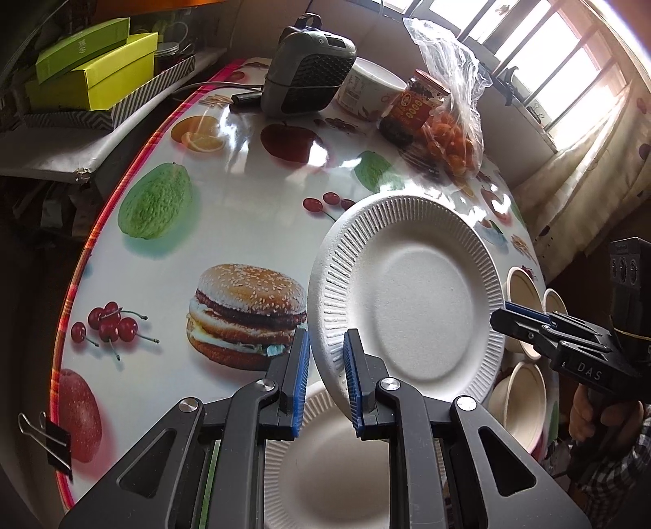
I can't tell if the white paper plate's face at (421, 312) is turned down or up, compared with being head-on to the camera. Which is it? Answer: up
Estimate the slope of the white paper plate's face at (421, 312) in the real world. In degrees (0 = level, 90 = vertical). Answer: 7°
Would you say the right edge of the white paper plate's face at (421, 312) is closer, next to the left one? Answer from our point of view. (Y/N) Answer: N
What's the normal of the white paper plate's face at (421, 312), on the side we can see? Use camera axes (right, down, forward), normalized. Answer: (0.33, -0.31, -0.89)
